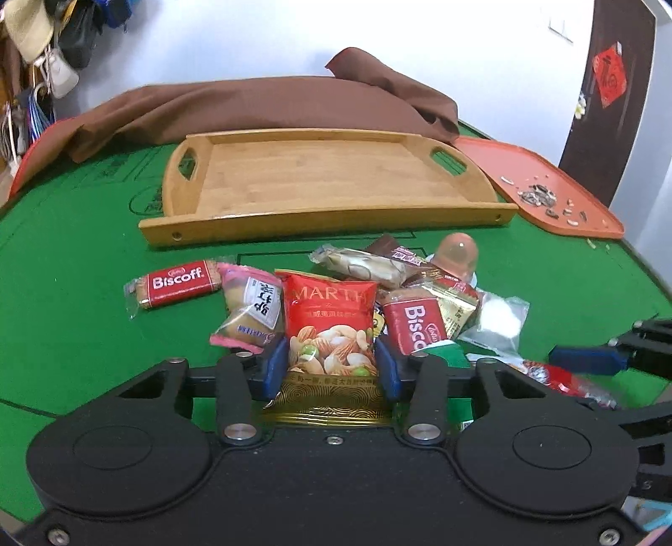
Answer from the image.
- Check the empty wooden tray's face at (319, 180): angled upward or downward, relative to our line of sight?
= up
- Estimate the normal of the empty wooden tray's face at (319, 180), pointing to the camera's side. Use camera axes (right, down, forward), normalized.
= x=0.09, y=-0.76, z=-0.65
